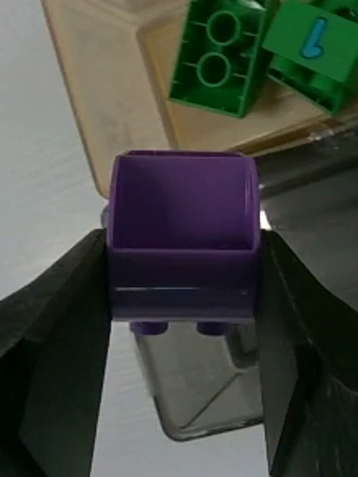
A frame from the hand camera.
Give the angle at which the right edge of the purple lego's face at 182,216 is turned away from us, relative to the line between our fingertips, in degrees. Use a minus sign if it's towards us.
4
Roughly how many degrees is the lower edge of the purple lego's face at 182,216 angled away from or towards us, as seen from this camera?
towards by 12°
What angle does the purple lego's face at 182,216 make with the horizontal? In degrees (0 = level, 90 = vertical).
27°
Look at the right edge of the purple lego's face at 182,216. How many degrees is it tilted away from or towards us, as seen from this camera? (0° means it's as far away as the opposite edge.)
away by 1°
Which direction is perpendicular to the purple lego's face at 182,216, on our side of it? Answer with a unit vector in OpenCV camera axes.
(0.01, -0.17, -0.99)
